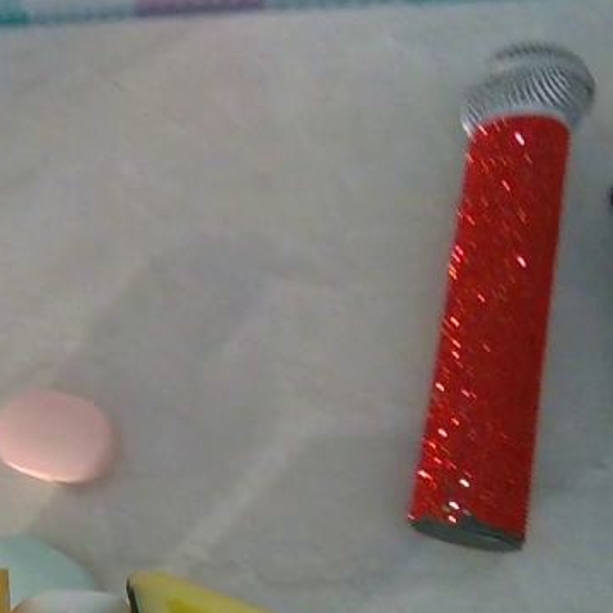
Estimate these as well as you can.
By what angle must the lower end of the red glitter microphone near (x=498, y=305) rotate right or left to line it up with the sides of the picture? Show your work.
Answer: Ends: lower (x=460, y=544); upper (x=540, y=42)
Result: Turn it right by 9°
